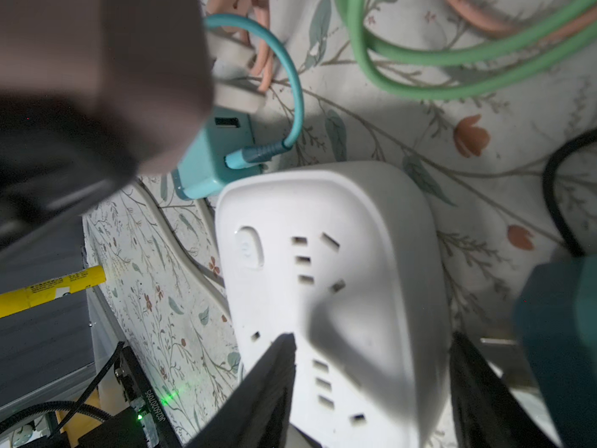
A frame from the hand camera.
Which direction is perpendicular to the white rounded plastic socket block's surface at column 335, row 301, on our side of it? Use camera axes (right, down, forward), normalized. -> [-0.74, 0.25, -0.63]
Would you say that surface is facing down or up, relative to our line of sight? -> Down.
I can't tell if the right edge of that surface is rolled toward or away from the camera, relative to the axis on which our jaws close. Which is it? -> Toward.
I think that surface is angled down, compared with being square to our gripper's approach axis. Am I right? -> No.
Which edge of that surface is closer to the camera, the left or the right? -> Right.
